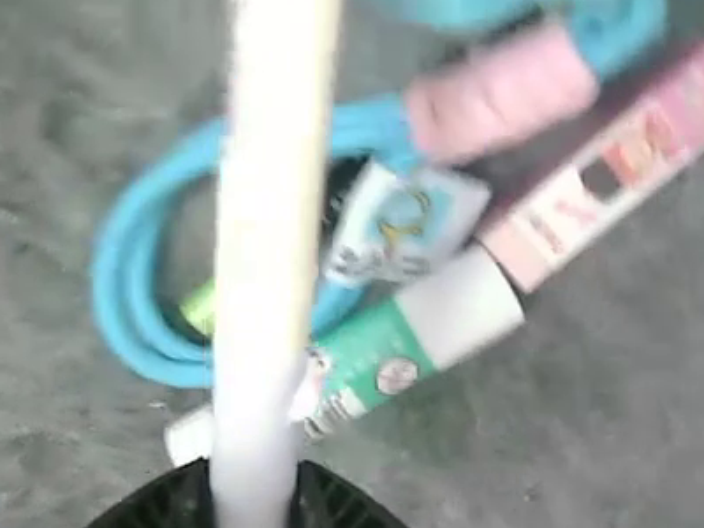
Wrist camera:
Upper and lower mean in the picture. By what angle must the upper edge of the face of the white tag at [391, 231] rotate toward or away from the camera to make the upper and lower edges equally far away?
Turn it 19 deg away from the camera

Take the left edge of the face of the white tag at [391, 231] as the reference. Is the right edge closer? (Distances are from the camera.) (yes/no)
No

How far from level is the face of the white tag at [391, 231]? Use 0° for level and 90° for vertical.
10 deg

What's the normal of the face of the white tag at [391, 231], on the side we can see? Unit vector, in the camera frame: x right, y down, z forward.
(0.15, 0.35, -0.92)

